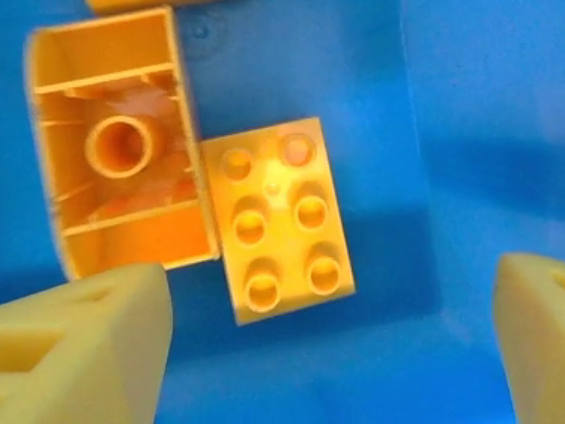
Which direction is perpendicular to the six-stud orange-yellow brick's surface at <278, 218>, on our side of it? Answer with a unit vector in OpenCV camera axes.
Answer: [0.10, 0.15, -0.98]
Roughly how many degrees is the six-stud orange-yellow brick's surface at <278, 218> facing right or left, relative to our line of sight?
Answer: Right by 6 degrees
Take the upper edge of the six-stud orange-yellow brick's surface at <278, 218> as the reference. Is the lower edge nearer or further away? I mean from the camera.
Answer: Further away
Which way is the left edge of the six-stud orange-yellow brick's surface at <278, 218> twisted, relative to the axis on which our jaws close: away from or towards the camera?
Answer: Towards
